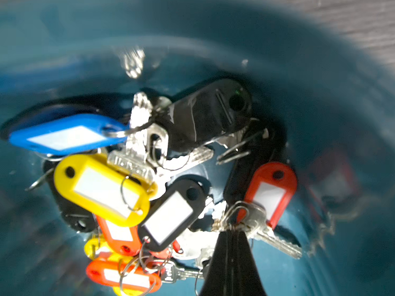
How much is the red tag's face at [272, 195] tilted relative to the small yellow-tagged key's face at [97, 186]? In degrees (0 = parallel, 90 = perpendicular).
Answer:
15 degrees.
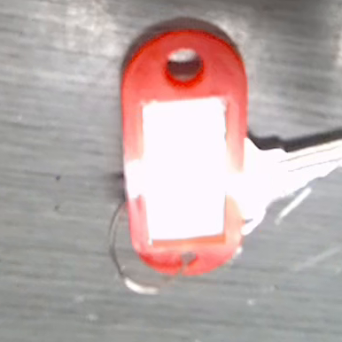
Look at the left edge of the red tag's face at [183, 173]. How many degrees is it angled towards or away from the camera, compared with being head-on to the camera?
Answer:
10 degrees towards.
